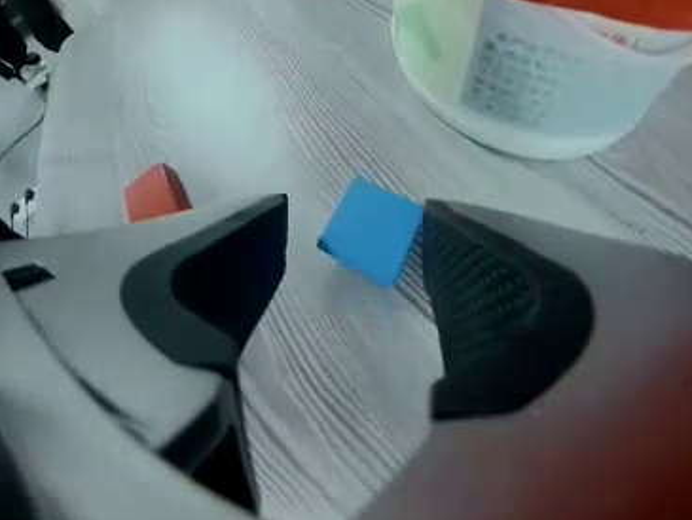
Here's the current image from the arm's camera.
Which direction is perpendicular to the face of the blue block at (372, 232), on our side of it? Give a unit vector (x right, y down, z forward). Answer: x=-0.17, y=-0.10, z=-0.98
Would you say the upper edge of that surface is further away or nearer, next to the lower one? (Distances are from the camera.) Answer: Further away.
